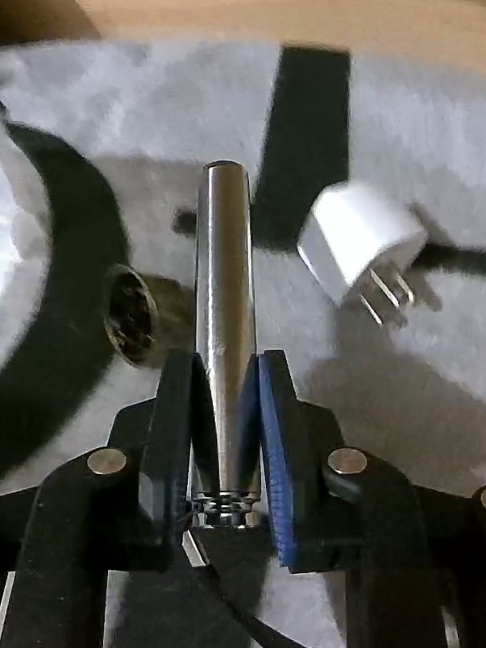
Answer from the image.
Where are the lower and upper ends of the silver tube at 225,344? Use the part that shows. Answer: 224,525 and 225,161
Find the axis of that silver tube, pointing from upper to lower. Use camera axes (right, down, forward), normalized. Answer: x=0.02, y=0.88, z=-0.47
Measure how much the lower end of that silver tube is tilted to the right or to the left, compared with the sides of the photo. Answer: 0 degrees
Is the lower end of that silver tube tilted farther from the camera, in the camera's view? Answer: no
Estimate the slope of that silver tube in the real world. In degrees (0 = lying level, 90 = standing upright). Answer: 0 degrees
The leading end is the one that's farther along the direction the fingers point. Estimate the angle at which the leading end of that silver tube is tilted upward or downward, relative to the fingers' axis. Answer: upward by 38 degrees
